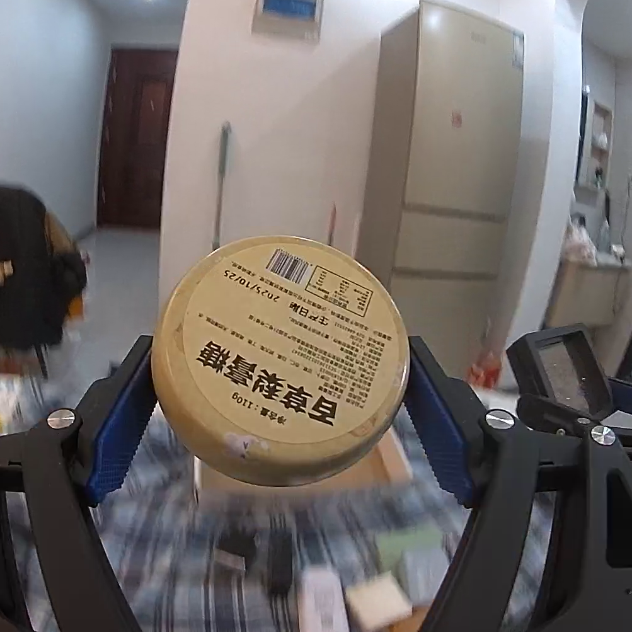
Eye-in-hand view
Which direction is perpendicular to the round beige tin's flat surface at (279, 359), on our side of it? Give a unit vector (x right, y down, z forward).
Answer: x=0.26, y=-0.44, z=-0.86
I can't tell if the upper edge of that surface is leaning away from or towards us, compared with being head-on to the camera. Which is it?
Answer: away from us
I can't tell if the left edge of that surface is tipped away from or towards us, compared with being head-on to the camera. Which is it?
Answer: towards us
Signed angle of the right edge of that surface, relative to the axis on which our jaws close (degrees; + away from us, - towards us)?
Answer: 10
